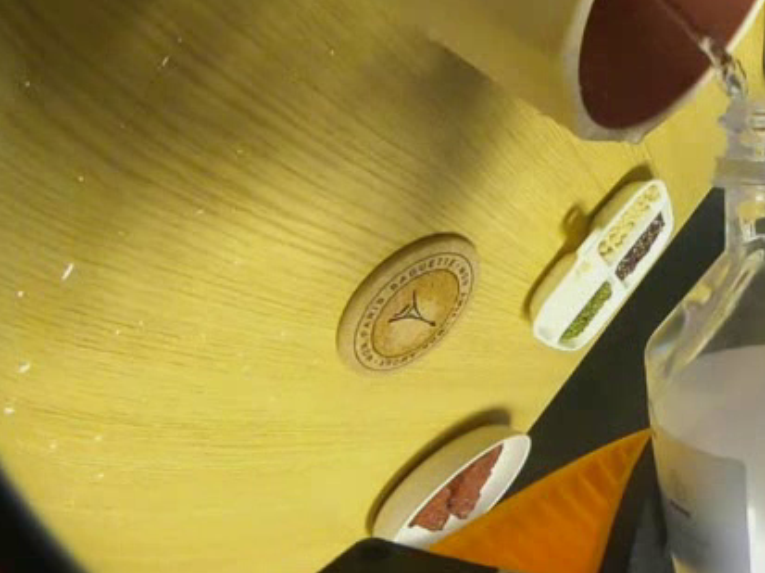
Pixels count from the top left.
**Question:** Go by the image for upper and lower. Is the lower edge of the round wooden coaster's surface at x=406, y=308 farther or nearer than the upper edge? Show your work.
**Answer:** Normal (right, down, forward): x=0.64, y=0.51, z=-0.57
Result: farther

